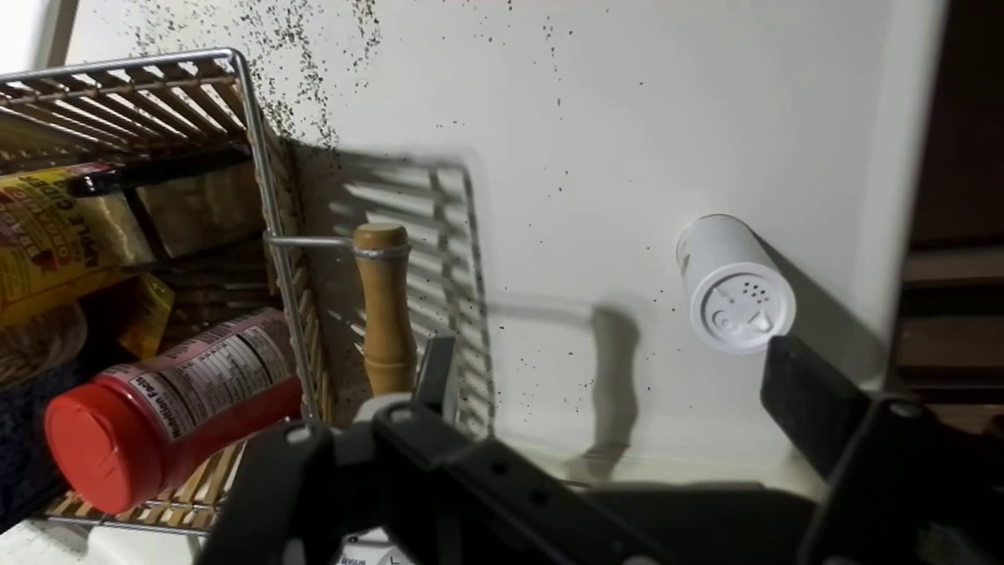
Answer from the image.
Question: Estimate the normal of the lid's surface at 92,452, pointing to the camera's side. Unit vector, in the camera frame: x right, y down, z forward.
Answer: (-0.41, 0.18, -0.89)

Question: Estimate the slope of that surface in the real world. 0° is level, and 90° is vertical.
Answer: 15 degrees.

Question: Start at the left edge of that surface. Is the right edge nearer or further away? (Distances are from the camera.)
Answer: Nearer.

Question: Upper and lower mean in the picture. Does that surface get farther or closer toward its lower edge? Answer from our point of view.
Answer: Farther.

